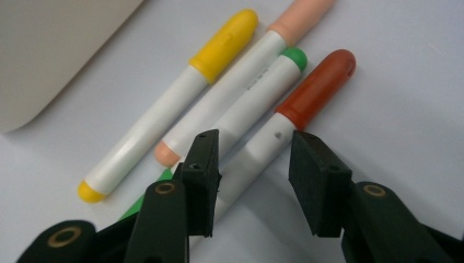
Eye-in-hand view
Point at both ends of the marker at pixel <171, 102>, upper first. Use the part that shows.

<253, 11> and <84, 201>

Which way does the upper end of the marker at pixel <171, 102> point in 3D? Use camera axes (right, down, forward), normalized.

x=0.65, y=-0.75, z=0.06

